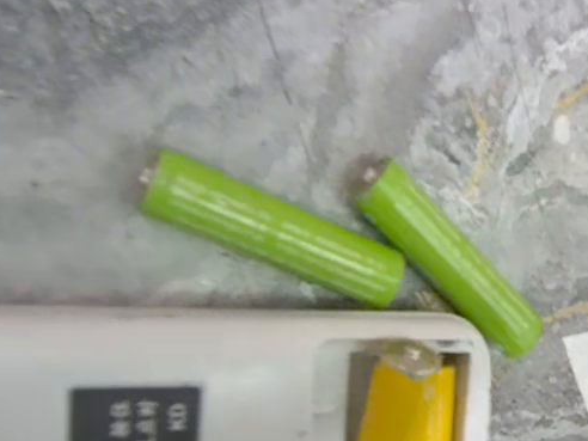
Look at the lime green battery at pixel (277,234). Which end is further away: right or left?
the right end
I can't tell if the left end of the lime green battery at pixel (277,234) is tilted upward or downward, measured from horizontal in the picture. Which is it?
upward
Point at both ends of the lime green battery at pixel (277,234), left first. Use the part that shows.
(143,176) and (400,287)
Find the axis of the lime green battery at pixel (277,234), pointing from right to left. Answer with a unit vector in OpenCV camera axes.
x=-0.90, y=-0.38, z=-0.19
